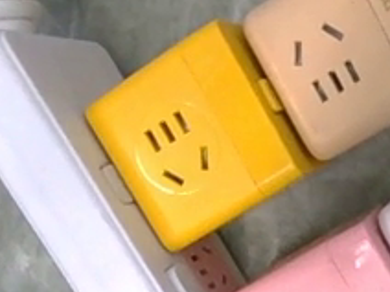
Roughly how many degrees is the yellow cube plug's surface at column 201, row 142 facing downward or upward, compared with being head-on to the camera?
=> Down by 2°.
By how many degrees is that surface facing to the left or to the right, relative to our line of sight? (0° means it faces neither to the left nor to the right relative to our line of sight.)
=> Left by 18°.
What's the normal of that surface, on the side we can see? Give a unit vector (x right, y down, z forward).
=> [-0.31, 0.04, -0.95]
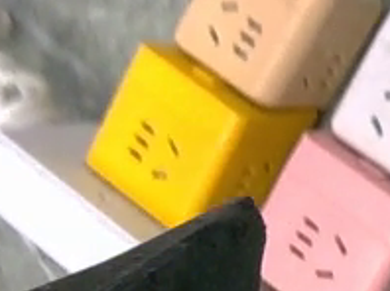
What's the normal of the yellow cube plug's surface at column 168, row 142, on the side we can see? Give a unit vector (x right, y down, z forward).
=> [-0.62, 0.03, -0.79]
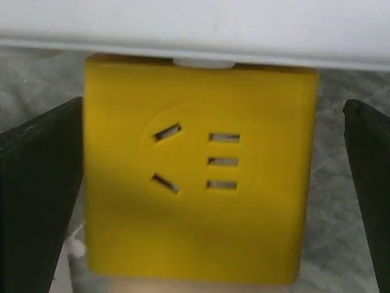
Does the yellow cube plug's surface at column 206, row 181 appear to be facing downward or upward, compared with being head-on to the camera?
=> Down.
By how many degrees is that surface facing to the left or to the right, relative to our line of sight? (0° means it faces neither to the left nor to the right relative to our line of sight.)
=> Left by 6°.
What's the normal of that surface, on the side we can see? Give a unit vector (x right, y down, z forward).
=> [-0.12, 0.37, -0.92]
